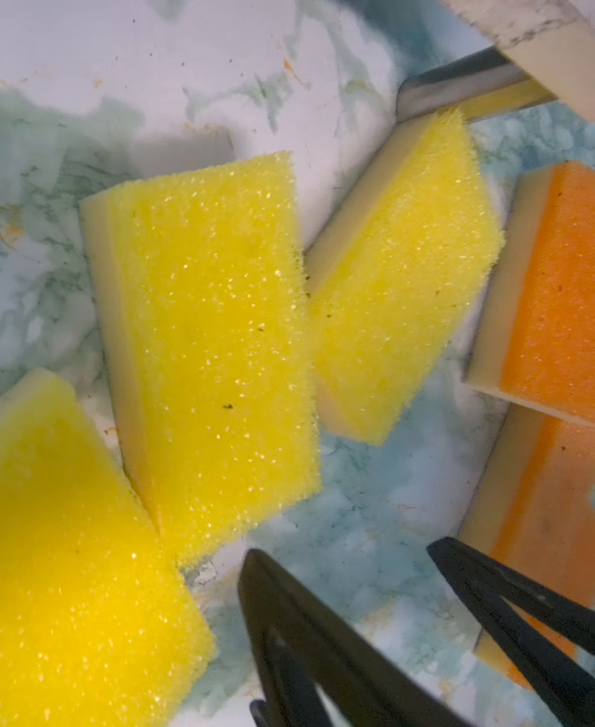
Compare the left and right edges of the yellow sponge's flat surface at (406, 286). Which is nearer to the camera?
Left.
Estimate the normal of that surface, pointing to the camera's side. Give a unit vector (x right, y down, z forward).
[0.79, 0.15, -0.59]
